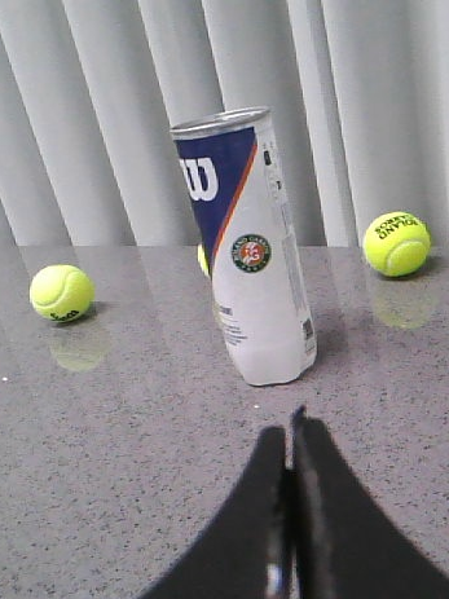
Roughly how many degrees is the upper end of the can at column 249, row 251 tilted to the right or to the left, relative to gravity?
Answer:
Right by 1 degree
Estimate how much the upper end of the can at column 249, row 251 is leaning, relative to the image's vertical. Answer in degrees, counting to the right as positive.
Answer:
-12
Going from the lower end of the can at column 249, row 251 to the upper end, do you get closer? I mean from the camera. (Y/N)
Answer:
Y
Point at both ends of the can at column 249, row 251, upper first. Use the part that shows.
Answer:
column 219, row 113 and column 277, row 383
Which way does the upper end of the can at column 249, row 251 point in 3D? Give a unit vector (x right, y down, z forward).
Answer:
(-0.21, -0.88, -0.43)
